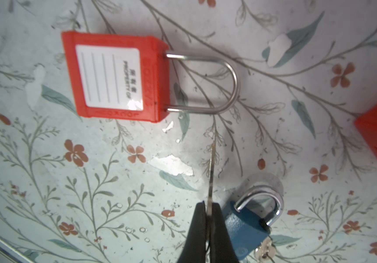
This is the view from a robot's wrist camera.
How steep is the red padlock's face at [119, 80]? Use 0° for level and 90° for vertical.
2°
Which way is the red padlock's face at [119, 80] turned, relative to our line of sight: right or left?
left
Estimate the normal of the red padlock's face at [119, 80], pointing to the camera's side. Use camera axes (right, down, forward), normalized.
(-0.16, 0.37, -0.92)
